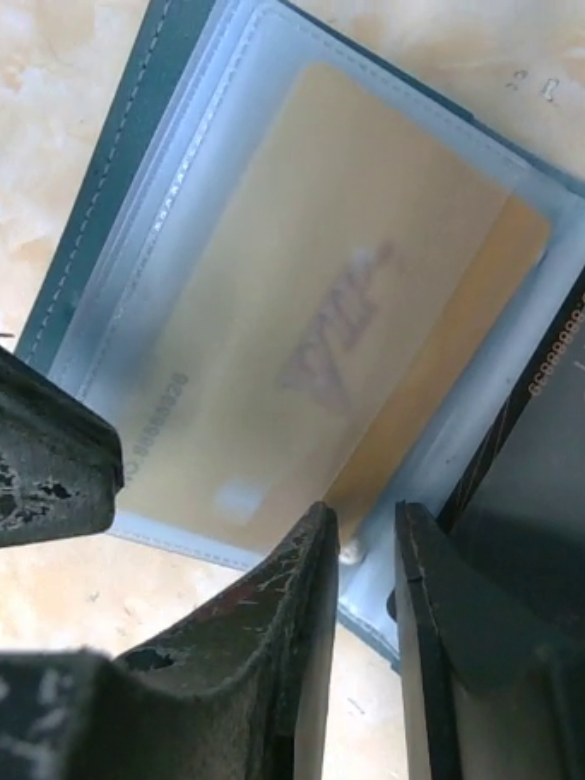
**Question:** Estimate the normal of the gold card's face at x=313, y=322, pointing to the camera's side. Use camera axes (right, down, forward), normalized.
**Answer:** (0.19, 0.43, -0.88)

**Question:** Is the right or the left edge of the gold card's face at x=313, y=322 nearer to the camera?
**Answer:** the left edge

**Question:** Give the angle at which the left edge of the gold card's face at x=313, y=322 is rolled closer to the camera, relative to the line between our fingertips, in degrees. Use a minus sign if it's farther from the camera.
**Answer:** 17

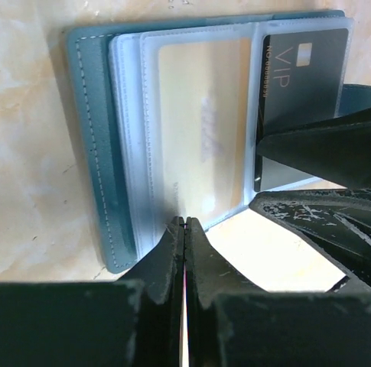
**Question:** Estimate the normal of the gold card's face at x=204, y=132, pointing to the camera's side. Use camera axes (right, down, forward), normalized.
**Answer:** (0.62, 0.33, -0.71)

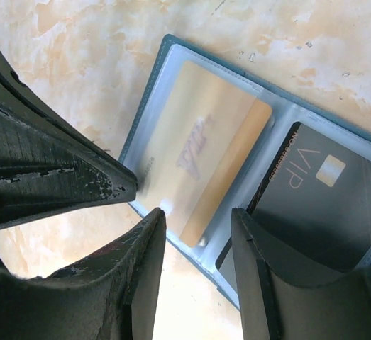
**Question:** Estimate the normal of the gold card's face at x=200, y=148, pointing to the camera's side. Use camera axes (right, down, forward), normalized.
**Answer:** (-0.59, 0.03, -0.80)

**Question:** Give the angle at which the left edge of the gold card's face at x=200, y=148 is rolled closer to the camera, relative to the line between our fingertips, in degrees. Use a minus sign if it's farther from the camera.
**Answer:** -33

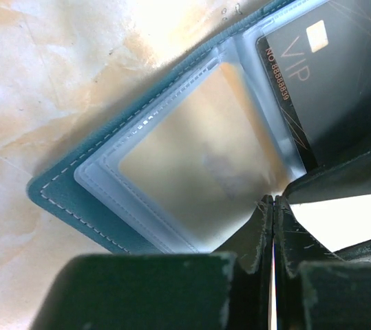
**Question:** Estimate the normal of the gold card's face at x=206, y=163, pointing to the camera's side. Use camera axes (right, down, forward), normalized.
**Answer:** (0.49, 0.29, -0.82)

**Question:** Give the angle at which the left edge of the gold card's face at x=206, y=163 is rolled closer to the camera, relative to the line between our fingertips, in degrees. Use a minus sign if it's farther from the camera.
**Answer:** 45

